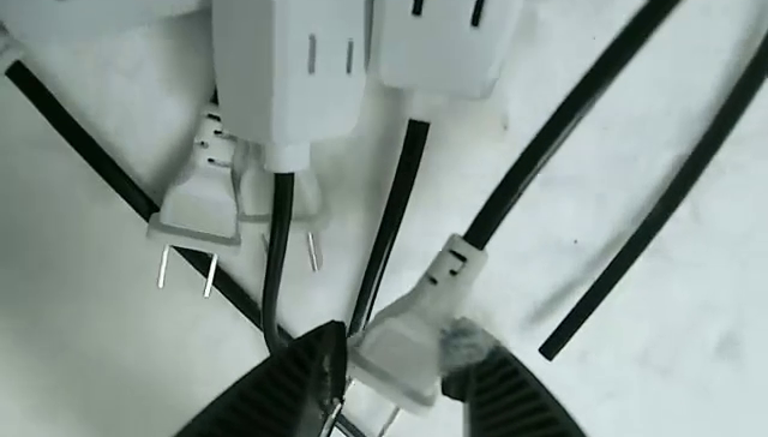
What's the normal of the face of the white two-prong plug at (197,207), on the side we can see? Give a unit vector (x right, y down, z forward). (0.24, 0.21, -0.95)
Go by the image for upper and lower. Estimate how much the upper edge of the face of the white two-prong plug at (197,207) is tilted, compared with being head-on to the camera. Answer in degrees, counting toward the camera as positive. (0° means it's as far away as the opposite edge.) 11
